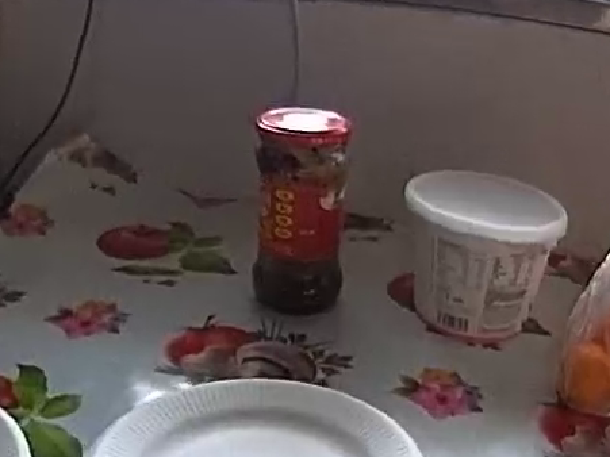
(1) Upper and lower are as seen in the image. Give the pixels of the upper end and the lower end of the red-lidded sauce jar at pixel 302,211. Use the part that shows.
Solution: 307,108 and 295,314
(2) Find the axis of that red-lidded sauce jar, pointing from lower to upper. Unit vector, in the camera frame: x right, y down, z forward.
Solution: x=0.07, y=-0.92, z=-0.39
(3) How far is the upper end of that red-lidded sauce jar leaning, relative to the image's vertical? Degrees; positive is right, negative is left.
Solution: 3
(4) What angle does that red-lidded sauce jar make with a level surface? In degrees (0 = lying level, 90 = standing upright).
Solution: 89°
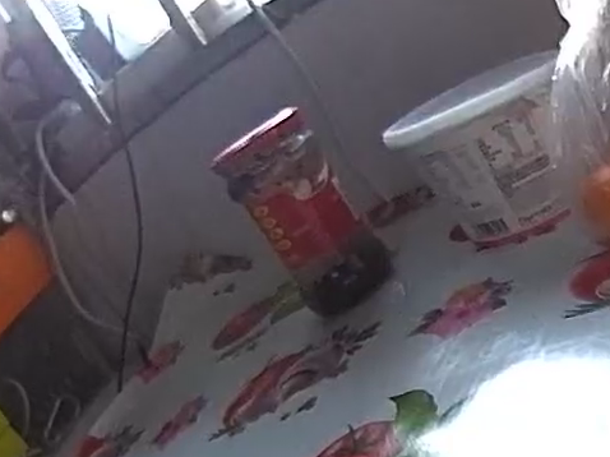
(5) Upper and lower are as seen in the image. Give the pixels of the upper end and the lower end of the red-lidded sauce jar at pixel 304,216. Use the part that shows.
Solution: 250,130 and 359,302
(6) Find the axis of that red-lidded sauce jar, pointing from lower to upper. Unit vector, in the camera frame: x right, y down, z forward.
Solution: x=-0.54, y=-0.82, z=-0.20
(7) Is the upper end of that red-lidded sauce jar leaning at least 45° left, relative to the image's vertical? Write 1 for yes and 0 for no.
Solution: 0
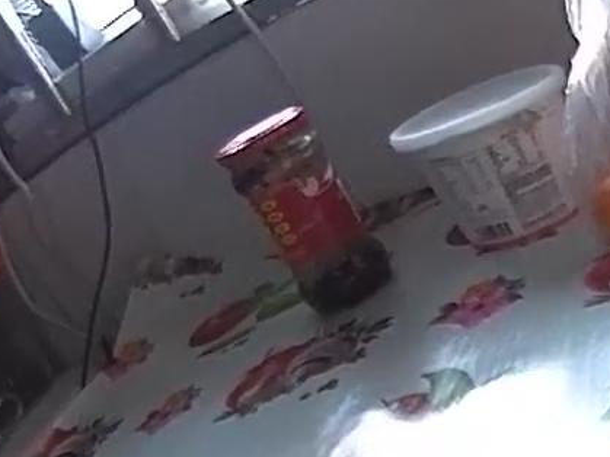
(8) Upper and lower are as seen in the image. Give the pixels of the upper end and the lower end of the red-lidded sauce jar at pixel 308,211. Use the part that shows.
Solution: 257,122 and 359,301
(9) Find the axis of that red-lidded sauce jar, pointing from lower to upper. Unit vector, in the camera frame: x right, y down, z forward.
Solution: x=-0.48, y=-0.84, z=-0.23
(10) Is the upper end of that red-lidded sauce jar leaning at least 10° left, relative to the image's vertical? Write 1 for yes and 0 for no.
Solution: 1
